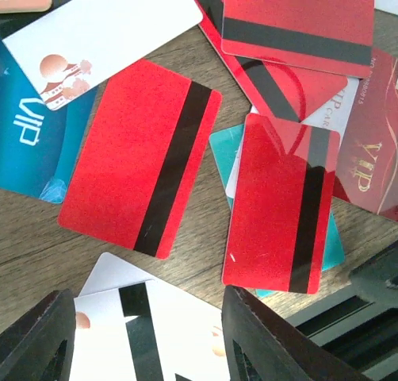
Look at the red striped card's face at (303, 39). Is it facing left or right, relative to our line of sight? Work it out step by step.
Normal (right, down, forward): (0.34, -0.03, -0.94)
Result: right
